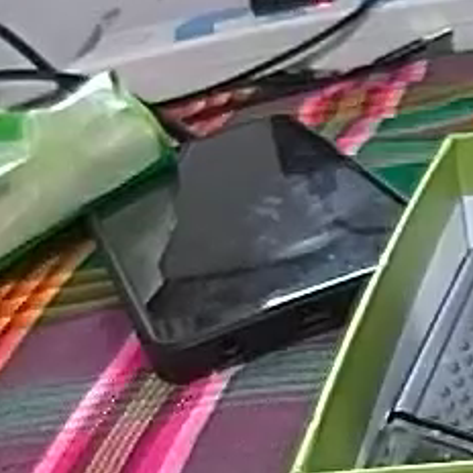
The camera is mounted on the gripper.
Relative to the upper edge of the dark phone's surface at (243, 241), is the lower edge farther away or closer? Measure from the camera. closer
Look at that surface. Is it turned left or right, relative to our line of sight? left
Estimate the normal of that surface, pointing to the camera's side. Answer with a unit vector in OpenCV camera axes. [-0.25, -0.91, -0.34]
